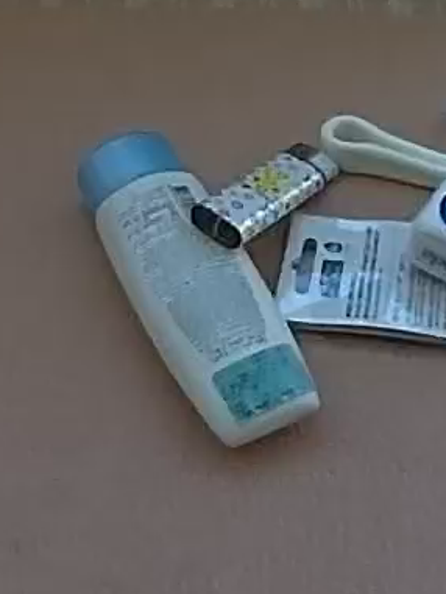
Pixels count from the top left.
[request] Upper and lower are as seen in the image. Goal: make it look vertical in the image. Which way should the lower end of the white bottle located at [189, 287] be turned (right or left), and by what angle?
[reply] Turn it left by 31°.
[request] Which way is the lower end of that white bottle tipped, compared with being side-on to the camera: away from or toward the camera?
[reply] Toward.
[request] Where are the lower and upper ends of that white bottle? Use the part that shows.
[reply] [278, 433] and [104, 140]
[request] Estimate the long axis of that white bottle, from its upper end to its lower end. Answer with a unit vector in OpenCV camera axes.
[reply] [0.45, 0.72, -0.53]
